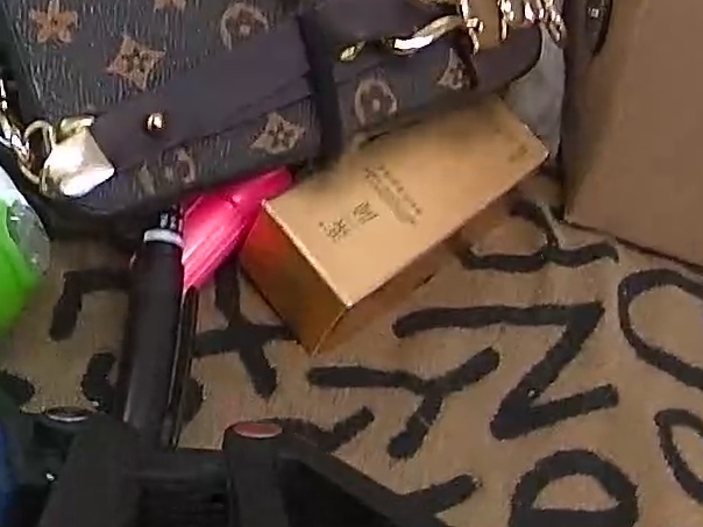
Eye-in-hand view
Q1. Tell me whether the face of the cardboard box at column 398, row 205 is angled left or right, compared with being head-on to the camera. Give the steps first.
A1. Normal (right, down, forward): [0.30, -0.53, -0.79]
Result: right

